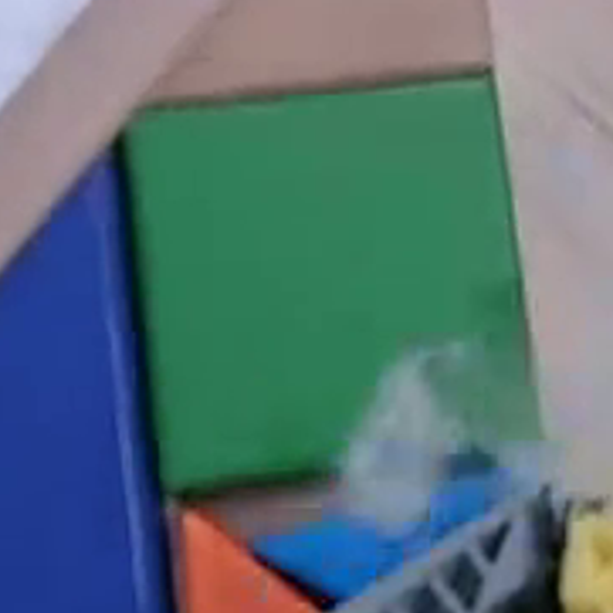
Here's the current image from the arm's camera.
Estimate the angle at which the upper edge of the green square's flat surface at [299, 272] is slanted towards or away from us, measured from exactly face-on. away from us by 6°
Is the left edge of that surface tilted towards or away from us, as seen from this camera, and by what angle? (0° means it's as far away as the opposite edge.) away from us by 6°
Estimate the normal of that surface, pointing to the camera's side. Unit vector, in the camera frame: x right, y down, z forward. x=-0.10, y=-0.09, z=-0.99
